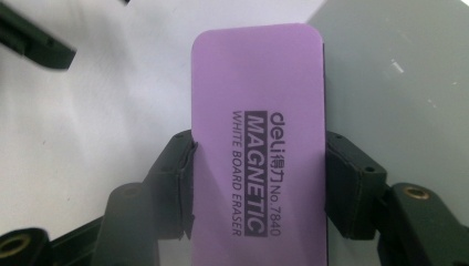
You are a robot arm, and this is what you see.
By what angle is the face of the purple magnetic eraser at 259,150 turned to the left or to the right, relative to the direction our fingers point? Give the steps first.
Normal (right, down, forward): x=-0.14, y=-0.04, z=-0.99
Fingers: x=-0.01, y=-0.30, z=0.96
Result: left by 9 degrees
